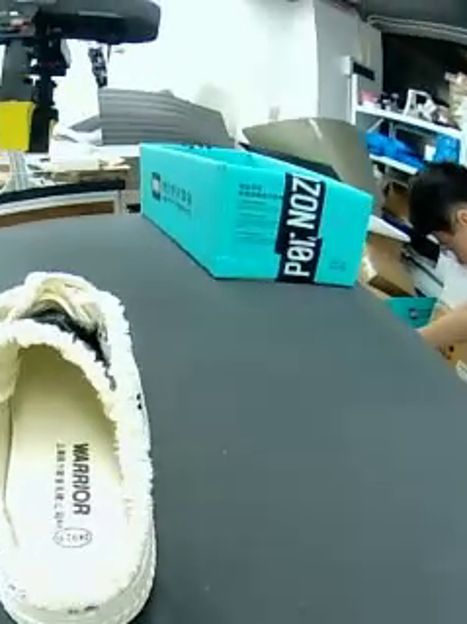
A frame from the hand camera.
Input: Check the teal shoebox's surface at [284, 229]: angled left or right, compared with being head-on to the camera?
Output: right
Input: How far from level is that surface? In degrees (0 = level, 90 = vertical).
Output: 89 degrees
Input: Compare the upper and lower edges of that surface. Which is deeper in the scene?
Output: lower
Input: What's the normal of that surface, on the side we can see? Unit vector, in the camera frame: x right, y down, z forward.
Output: (0.38, 0.47, -0.80)
